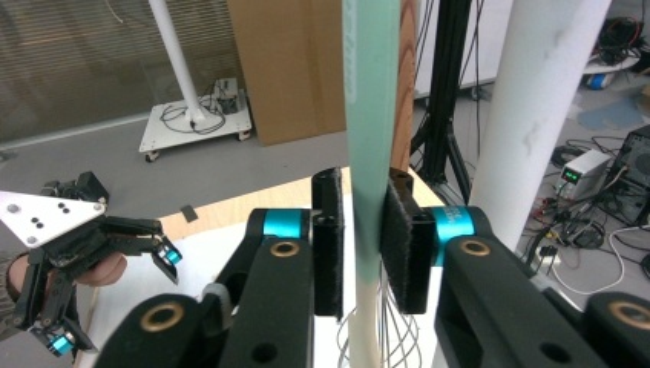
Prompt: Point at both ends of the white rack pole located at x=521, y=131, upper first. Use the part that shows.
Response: x=561, y=0 and x=488, y=242

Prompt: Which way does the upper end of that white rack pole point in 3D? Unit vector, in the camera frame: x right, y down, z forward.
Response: x=-0.10, y=-0.78, z=-0.62

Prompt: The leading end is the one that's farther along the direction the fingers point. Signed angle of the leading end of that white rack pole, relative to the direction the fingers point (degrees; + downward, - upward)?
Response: 70

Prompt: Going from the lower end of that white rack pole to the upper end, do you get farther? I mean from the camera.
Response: Nope.

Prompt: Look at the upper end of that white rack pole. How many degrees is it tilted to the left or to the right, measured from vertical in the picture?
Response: Right by 17°.

